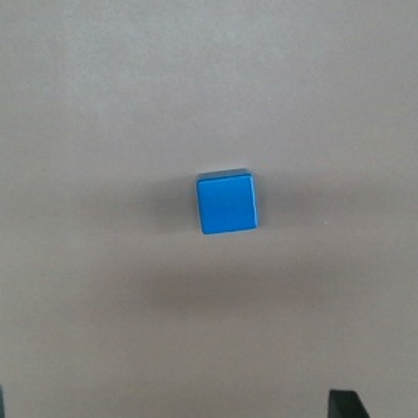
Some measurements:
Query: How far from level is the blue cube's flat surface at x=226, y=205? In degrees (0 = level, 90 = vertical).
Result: 1 degree
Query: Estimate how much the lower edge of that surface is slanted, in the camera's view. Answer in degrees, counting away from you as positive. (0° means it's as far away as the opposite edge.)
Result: 10
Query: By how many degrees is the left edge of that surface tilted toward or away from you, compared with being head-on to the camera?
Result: toward me by 2 degrees
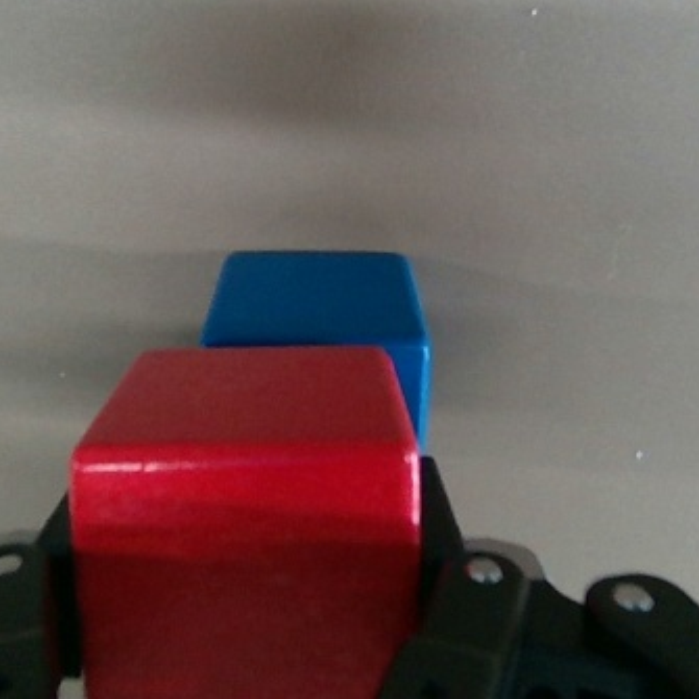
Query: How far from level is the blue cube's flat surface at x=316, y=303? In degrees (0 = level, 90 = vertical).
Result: 89 degrees
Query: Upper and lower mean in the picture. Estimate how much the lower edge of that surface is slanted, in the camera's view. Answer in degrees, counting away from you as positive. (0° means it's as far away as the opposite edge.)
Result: -63
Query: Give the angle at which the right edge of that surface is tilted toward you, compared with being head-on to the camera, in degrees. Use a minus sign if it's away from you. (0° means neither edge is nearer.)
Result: -2
